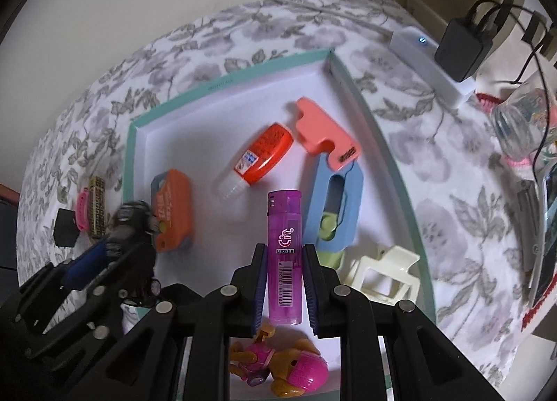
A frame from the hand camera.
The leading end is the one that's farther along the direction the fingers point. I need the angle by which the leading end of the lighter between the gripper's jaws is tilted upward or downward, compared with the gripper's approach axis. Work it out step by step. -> Ends: upper x=284, y=189; lower x=284, y=325
Axis, lower to upper (right, down, forward): (0.00, -0.99, 0.15)
Fingers: (0.02, -0.29, 0.96)
Result: Upward by 65 degrees.
